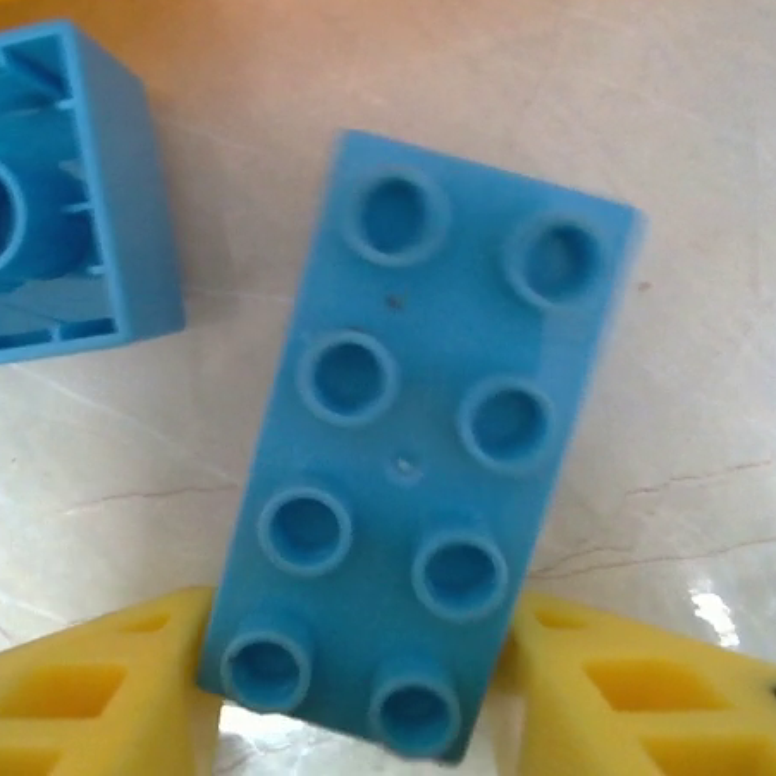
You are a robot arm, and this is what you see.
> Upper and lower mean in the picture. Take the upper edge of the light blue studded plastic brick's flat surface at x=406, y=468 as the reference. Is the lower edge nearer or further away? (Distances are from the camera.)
Further away.
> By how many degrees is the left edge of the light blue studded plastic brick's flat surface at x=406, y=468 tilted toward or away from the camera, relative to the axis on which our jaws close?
5° away.
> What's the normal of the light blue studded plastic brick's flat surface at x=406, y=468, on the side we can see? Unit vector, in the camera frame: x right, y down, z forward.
(-0.03, 0.21, -0.98)
